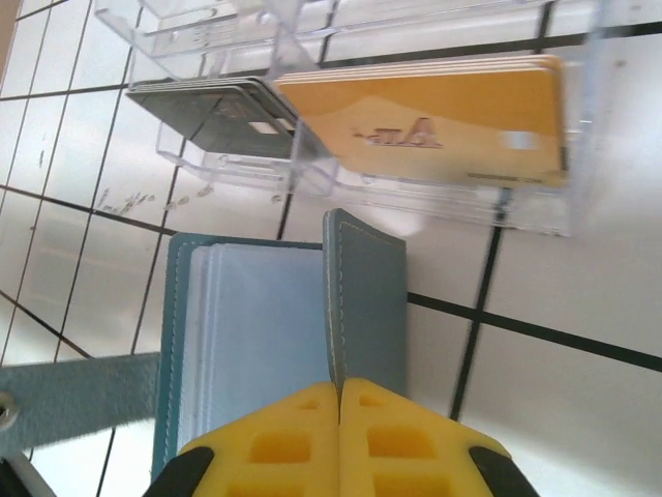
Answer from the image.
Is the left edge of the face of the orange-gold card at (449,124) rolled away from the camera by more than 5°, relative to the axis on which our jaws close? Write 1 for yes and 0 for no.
1
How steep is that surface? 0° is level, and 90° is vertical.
75°
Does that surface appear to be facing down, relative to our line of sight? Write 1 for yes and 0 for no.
1
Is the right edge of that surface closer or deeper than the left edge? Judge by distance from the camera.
closer
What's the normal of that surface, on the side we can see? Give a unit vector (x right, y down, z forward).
(-0.38, 0.90, -0.23)
